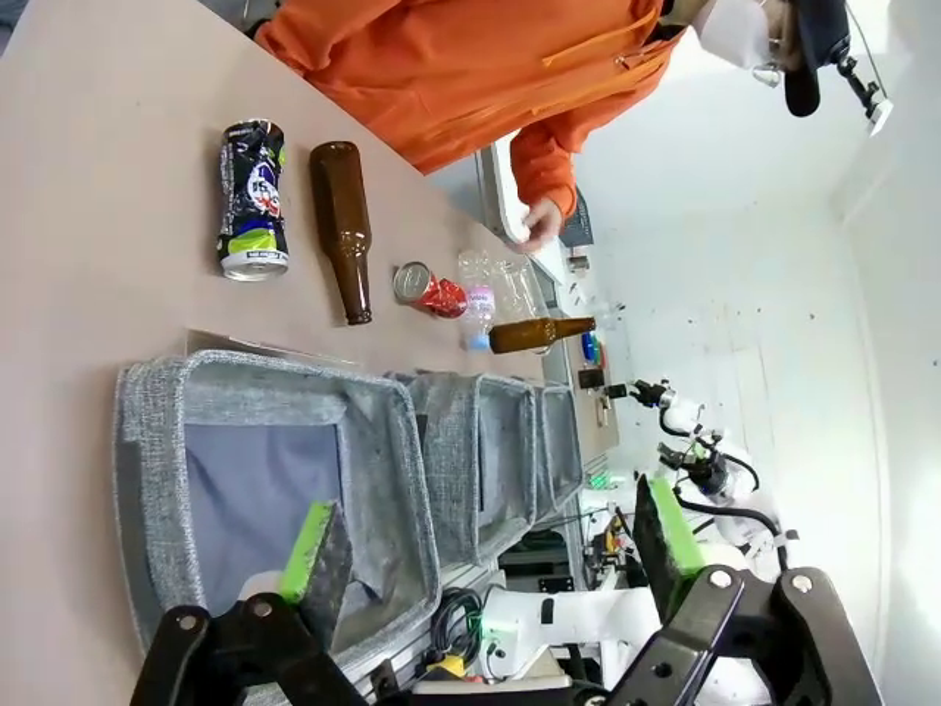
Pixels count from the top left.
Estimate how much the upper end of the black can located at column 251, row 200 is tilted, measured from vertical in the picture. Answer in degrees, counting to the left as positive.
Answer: -1
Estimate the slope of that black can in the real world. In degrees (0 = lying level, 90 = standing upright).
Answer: 3 deg
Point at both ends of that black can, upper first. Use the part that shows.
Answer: column 254, row 119 and column 251, row 280
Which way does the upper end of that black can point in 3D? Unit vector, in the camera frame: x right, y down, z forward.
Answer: (-0.09, -0.99, 0.07)
